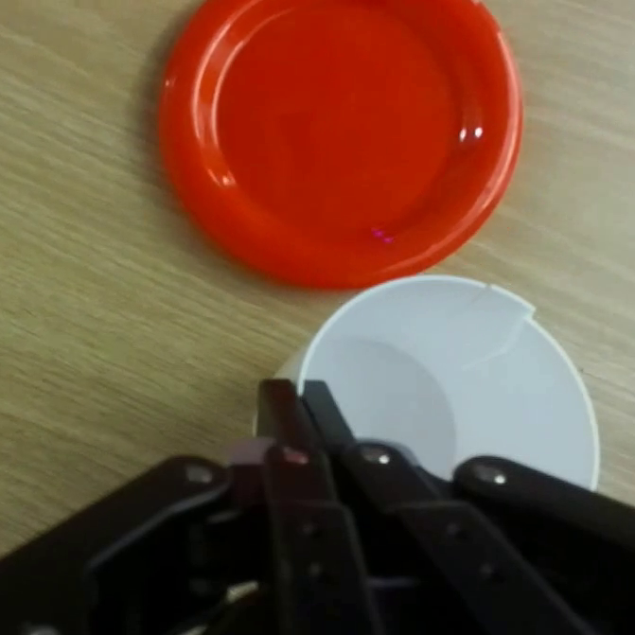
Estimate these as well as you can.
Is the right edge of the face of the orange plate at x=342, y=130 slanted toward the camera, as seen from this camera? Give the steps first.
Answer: Normal (right, down, forward): (0.16, -0.13, -0.98)
Result: nope
